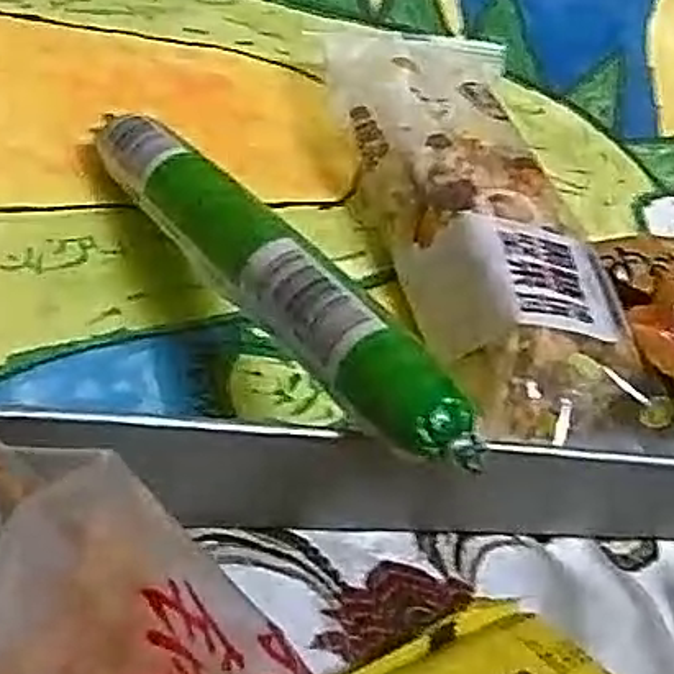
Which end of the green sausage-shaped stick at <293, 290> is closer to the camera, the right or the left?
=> the right end
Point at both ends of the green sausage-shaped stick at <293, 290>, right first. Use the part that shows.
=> <476, 466> and <103, 123>
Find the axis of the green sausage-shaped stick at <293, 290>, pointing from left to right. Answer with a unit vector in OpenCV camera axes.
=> [0.53, 0.50, -0.69]
